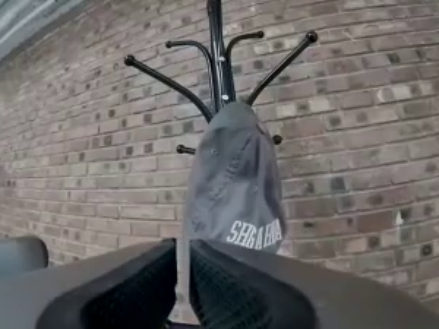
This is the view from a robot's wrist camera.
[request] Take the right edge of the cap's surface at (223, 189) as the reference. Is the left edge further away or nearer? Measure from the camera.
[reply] Further away.
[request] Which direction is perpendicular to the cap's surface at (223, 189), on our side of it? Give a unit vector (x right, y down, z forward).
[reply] [-0.25, -0.14, -0.96]
